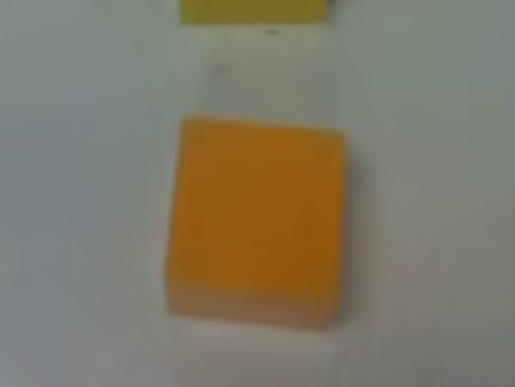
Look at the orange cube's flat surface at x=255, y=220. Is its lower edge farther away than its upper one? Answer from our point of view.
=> no
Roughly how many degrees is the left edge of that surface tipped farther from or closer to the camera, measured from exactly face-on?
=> closer to the camera by 2°
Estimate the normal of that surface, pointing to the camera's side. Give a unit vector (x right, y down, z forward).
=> x=0.04, y=-0.27, z=-0.96
